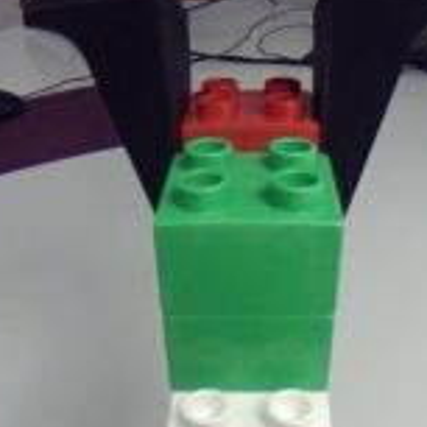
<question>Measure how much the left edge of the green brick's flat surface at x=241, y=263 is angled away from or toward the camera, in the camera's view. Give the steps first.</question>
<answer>Normal (right, down, forward): x=-0.07, y=0.40, z=-0.92
Result: away by 2 degrees</answer>
